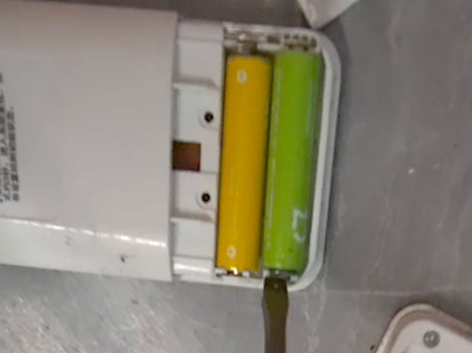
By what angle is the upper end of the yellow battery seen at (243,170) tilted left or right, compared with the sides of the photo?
Right by 4°.

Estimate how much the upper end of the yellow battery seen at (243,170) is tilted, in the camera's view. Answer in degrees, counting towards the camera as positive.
-2

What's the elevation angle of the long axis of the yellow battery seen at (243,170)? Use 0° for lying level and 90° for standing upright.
1°.

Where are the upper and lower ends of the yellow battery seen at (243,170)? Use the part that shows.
(250,54) and (236,273)

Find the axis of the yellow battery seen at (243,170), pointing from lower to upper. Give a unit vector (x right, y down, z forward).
(0.09, -1.00, 0.02)

